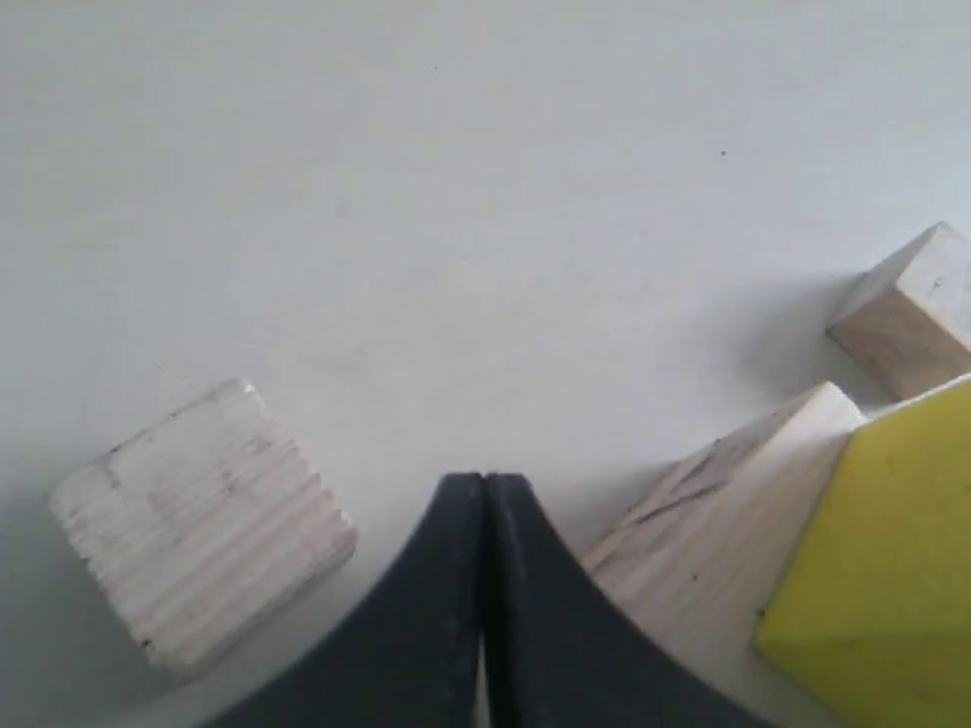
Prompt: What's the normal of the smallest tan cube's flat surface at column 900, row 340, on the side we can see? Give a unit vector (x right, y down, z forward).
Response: (-0.67, 0.63, -0.39)

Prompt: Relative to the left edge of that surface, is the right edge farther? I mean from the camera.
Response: No

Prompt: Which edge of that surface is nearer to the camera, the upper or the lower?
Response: The upper edge

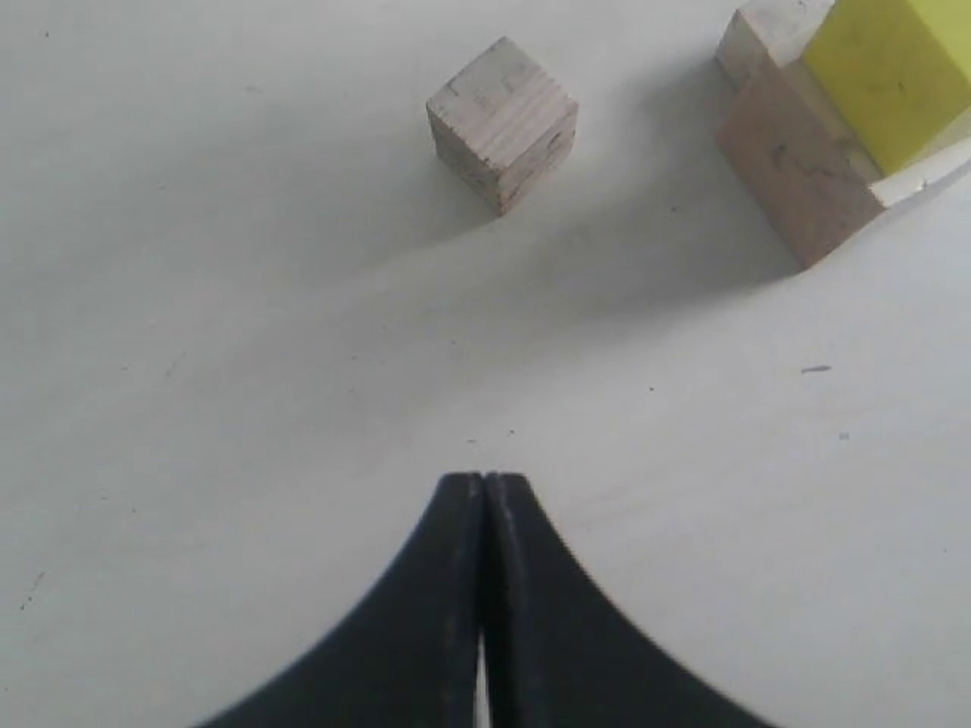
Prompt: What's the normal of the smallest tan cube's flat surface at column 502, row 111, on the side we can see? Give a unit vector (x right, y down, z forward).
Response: (-0.04, -0.18, -0.98)

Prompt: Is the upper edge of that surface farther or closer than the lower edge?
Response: Farther

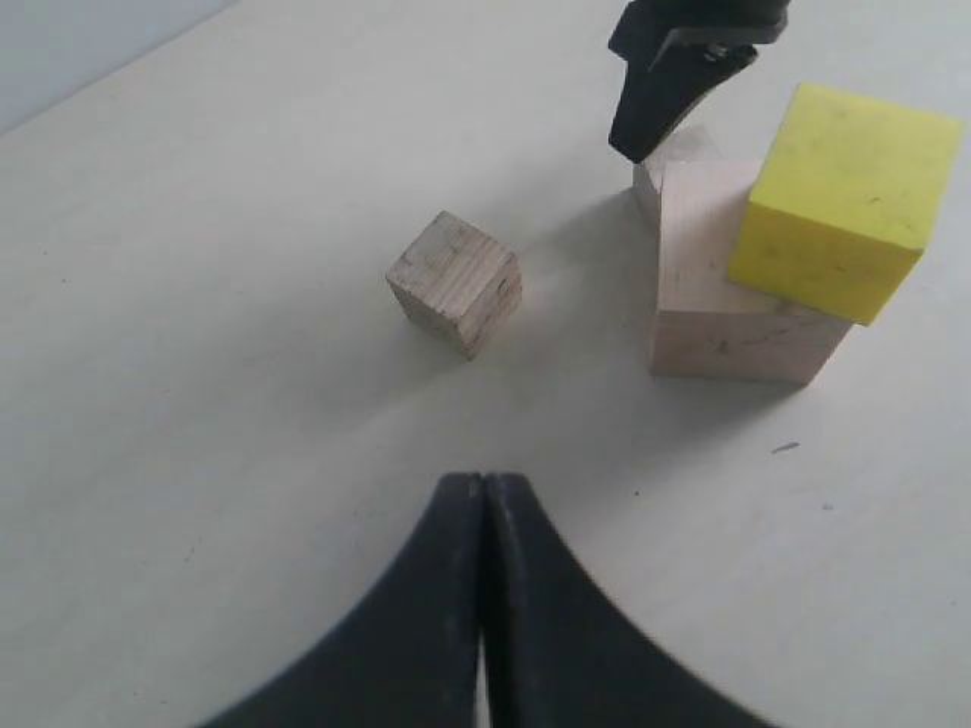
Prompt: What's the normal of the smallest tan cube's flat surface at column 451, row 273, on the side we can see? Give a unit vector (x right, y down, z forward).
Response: (-0.13, -0.38, -0.91)

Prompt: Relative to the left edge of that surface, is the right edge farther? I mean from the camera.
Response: No

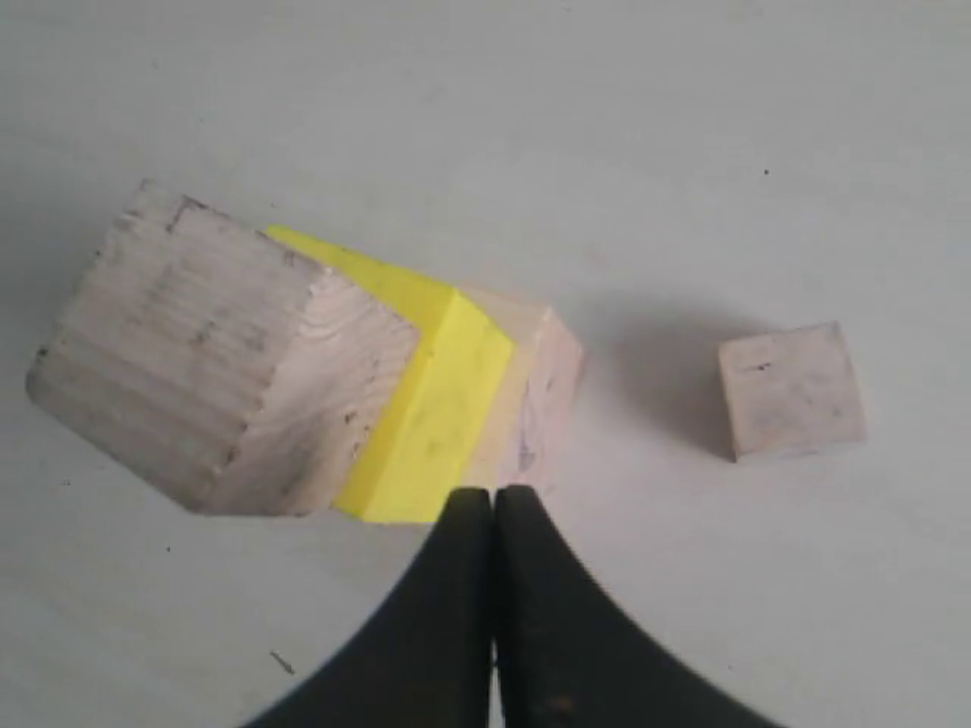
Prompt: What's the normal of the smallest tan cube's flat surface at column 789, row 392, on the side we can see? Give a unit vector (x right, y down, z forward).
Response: (-0.30, -0.20, -0.93)

